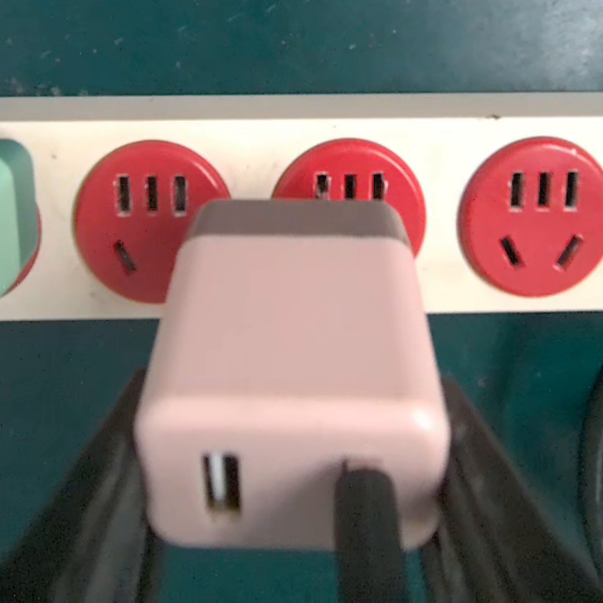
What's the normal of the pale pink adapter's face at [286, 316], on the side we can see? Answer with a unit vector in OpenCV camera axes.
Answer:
[0.01, -0.71, -0.71]
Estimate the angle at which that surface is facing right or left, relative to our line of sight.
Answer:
Left by 1°
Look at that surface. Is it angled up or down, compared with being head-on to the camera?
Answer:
Up
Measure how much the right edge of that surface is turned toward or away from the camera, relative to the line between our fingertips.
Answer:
0°
